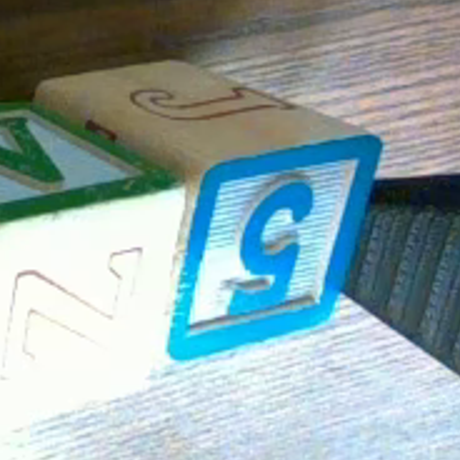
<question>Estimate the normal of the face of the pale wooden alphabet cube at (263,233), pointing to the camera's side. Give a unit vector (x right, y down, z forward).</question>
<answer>[0.70, 0.44, -0.57]</answer>
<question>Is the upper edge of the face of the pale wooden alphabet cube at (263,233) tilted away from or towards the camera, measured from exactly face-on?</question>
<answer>Towards the camera.</answer>
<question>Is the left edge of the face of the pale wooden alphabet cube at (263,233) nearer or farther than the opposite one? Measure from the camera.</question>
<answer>Nearer.</answer>
